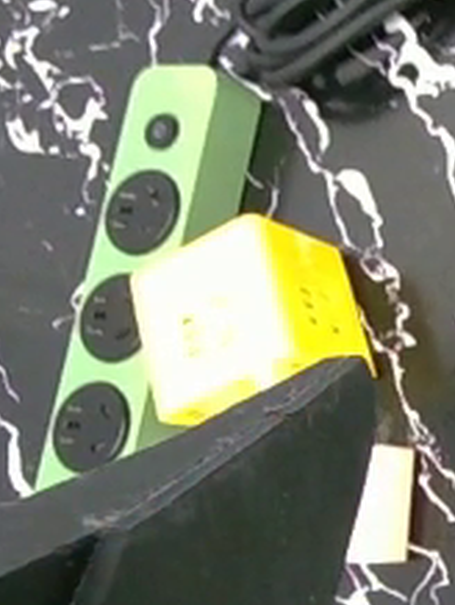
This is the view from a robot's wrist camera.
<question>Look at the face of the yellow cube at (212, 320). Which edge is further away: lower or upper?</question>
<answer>The upper edge.</answer>
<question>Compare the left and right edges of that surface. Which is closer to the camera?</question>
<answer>The right edge.</answer>
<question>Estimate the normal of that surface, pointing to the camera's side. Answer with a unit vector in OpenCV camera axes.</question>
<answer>[-0.61, -0.20, -0.76]</answer>
